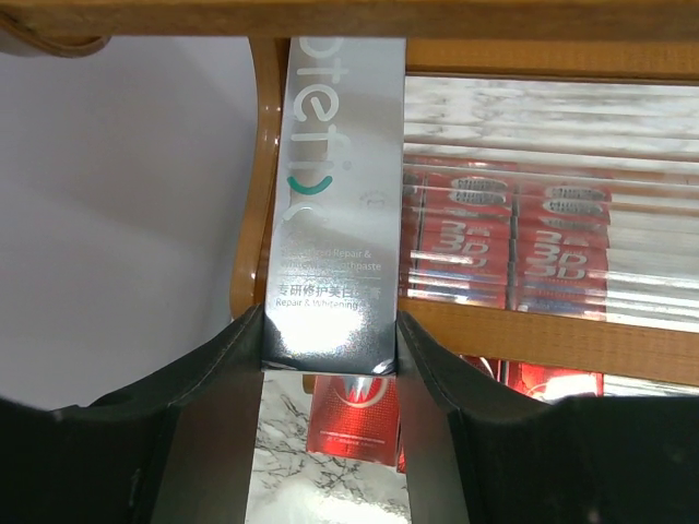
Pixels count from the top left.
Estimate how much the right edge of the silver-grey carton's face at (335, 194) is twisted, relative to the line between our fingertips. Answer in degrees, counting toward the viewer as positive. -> 7
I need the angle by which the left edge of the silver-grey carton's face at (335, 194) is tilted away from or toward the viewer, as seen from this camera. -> 10 degrees away
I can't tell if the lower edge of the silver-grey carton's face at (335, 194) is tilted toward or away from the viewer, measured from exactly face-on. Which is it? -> toward
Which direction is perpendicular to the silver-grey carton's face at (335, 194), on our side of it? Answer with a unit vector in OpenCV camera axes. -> [-0.13, -0.22, -0.97]
